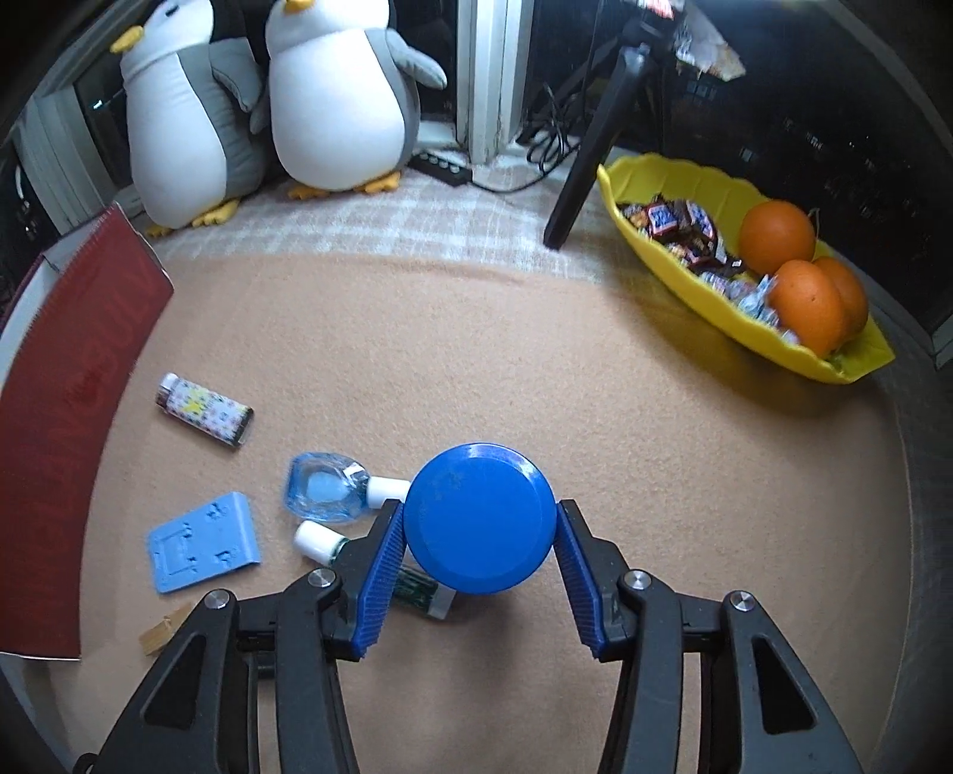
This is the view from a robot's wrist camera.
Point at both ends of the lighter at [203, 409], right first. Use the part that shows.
[248, 431] and [158, 386]

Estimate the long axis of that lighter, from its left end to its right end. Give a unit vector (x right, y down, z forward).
x=0.95, y=0.28, z=-0.12

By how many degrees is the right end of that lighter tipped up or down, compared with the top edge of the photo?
Down by 27°.

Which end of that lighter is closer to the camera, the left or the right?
Right.

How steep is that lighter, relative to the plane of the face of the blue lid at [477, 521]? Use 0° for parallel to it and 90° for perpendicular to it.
0°.

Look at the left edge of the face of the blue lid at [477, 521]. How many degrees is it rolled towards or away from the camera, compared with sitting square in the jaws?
Away by 2°.

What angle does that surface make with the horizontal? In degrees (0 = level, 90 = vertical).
11°.

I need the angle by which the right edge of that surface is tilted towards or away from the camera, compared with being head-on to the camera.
Towards by 2°.

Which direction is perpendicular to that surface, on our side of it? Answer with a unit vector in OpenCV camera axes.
x=-0.03, y=-0.32, z=-0.95

